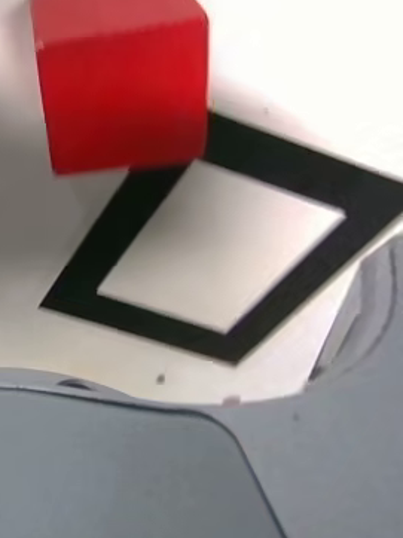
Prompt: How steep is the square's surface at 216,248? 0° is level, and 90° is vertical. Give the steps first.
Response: Normal (right, down, forward): [0.24, 0.68, -0.69]
Up: [0.24, 0.68, -0.69]
Result: 0°

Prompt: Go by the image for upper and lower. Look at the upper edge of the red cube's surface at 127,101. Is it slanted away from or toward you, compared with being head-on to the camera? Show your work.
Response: Normal (right, down, forward): [0.26, 0.64, -0.72]
Result: Toward

